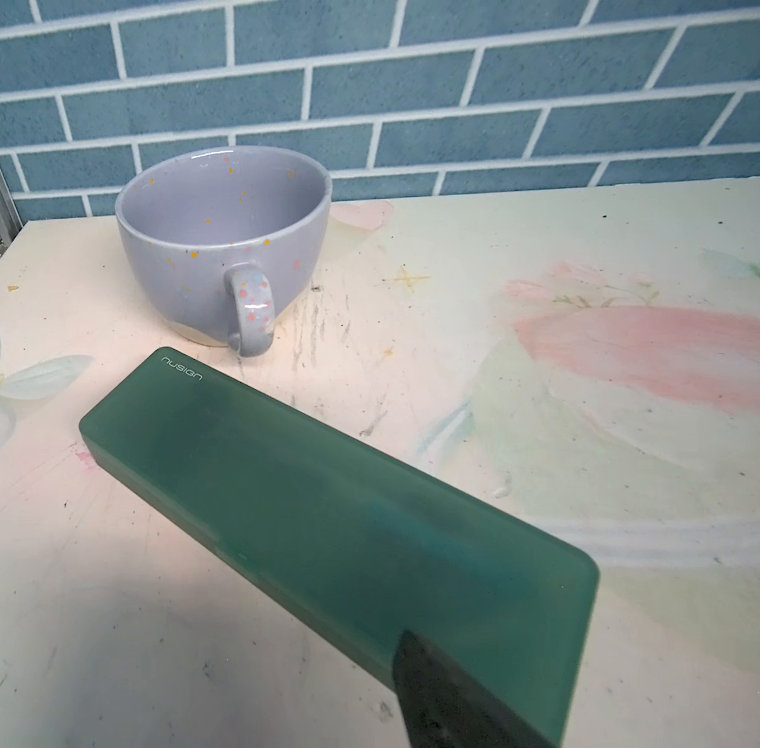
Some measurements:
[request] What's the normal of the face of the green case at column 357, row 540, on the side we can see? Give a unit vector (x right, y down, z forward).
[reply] (0.20, -0.68, -0.70)
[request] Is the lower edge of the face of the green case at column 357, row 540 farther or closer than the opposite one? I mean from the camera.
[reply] closer
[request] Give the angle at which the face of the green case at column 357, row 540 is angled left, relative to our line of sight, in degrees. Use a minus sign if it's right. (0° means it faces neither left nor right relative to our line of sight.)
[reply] -12
